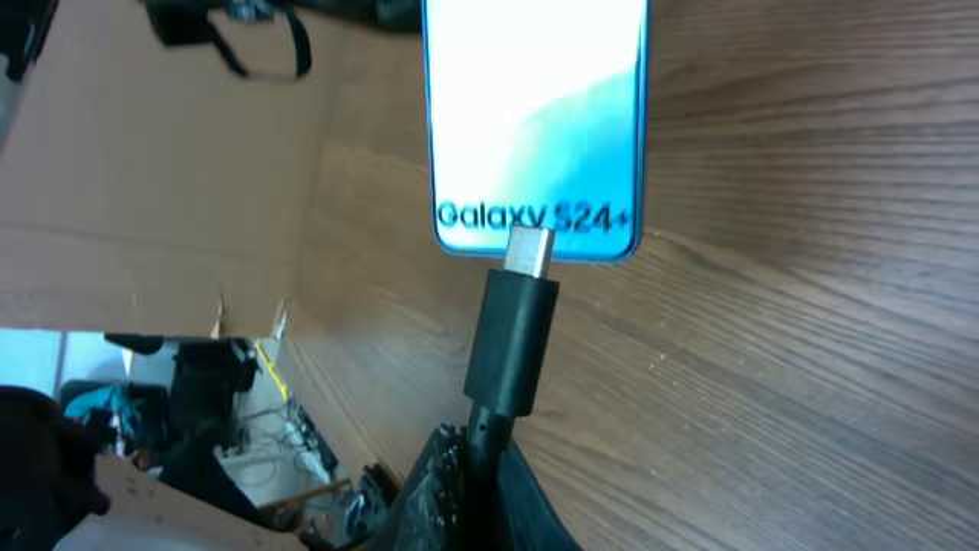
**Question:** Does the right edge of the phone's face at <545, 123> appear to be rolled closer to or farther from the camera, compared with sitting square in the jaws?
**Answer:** Closer to the camera.

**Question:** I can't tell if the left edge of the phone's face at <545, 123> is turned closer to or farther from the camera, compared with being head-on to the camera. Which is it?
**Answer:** Farther from the camera.

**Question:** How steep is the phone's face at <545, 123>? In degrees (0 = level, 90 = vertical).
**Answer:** 29 deg.

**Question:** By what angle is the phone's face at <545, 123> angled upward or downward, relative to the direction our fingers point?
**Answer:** 8 deg upward.

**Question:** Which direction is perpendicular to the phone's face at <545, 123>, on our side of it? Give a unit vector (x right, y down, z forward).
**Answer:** [-0.45, 0.25, -0.86]

